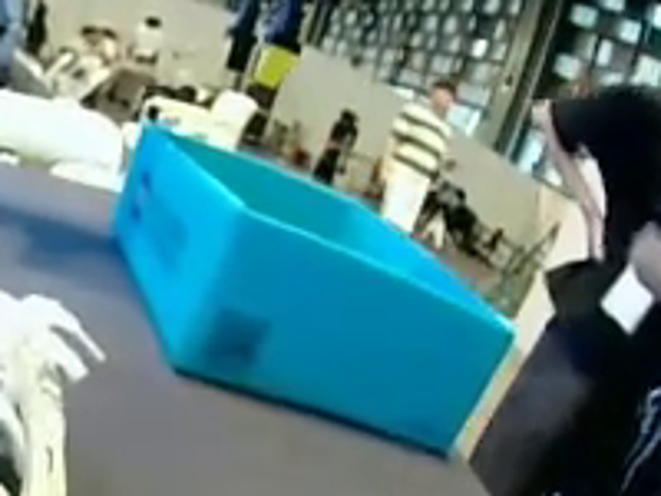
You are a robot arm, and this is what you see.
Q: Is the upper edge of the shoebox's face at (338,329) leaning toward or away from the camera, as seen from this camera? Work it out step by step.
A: Normal (right, down, forward): x=0.39, y=0.35, z=-0.85
Result: Toward
